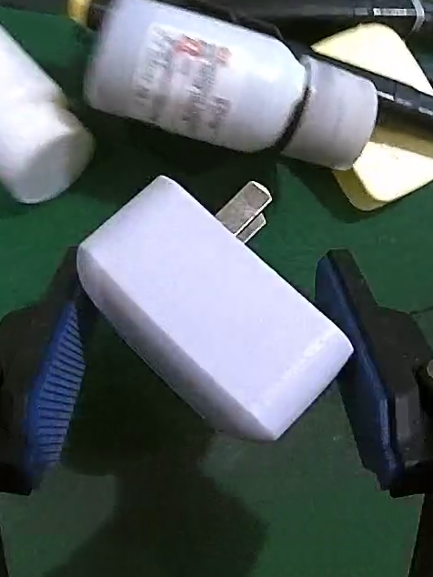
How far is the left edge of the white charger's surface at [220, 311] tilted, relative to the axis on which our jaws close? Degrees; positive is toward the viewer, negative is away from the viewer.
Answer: 1
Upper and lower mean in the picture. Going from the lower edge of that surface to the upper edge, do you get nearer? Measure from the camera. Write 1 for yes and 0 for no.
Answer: 0
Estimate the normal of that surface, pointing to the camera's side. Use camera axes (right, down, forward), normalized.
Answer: [0.04, -0.29, -0.96]
